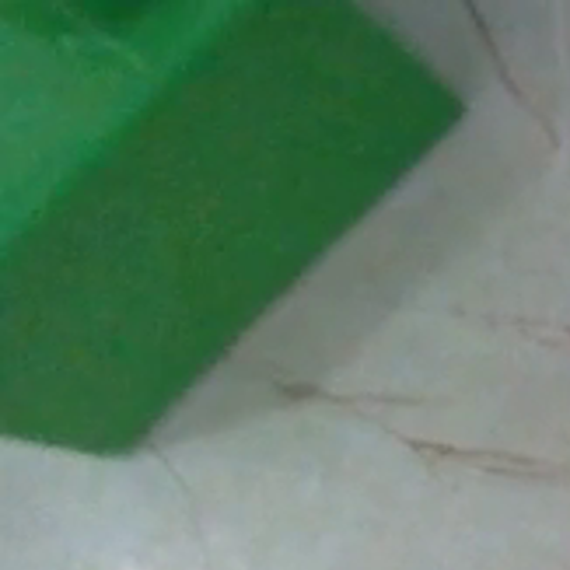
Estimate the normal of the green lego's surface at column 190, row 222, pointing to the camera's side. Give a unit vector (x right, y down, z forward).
[0.37, 0.58, -0.73]
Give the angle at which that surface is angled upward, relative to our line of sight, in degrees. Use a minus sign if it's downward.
-36
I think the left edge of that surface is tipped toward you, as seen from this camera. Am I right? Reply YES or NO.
YES
